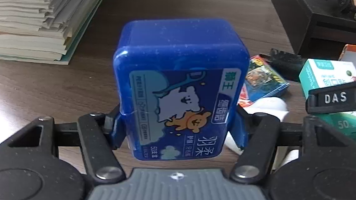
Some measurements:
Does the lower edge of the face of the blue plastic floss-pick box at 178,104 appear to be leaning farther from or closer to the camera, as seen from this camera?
farther

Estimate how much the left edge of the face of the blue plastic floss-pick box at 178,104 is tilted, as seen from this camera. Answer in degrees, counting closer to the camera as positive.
7

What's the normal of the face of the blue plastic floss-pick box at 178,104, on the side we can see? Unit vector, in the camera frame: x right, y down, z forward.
(0.08, 0.70, -0.71)

